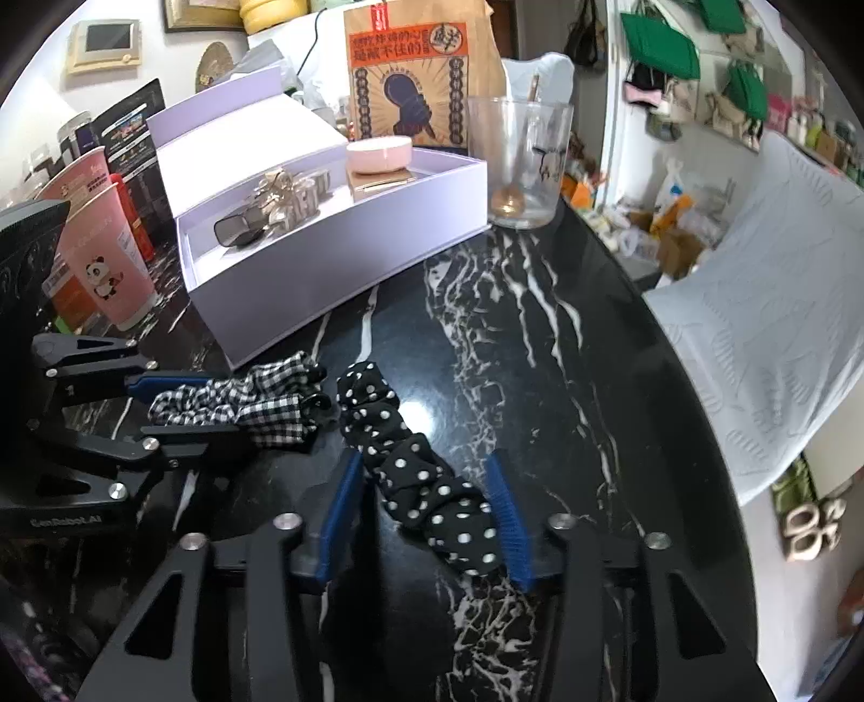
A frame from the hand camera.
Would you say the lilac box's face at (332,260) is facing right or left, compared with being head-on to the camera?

Right.

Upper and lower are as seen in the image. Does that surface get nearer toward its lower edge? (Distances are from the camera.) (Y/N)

N

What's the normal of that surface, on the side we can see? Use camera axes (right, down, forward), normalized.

[0.65, 0.50, -0.58]

